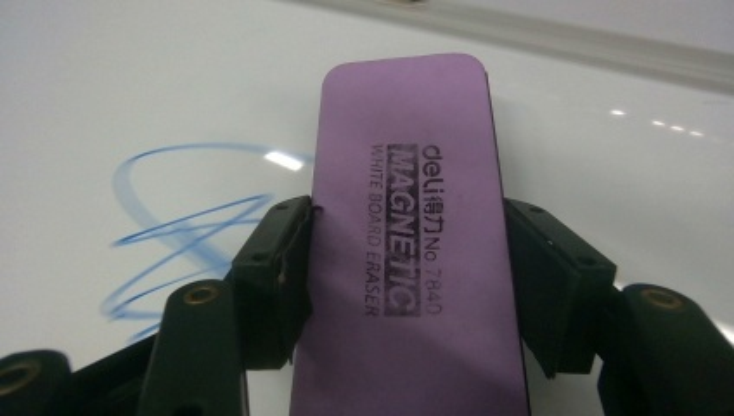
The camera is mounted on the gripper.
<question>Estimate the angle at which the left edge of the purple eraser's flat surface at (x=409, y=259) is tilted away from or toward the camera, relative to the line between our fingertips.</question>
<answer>8° away from the camera.</answer>
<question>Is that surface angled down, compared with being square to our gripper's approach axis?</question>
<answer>Nope.</answer>
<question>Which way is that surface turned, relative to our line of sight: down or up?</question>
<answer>Up.</answer>
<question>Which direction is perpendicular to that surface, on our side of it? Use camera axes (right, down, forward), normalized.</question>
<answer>[-0.14, -0.32, -0.94]</answer>
